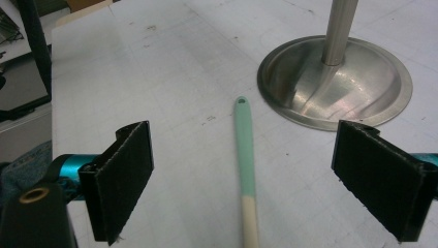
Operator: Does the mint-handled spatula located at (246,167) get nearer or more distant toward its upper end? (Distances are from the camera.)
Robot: more distant
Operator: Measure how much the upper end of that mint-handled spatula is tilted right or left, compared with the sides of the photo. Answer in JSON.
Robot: {"direction": "left", "degrees": 4}
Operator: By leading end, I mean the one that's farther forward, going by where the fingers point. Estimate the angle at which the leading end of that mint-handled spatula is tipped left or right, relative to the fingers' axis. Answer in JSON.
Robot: {"direction": "none", "degrees": 0}
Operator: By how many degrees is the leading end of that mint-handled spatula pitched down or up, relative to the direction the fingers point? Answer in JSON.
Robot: {"direction": "up", "degrees": 34}
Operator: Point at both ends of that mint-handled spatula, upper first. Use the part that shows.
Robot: (240,96) and (252,247)
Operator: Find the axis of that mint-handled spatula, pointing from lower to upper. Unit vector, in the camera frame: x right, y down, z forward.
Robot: [0.00, -0.79, 0.62]
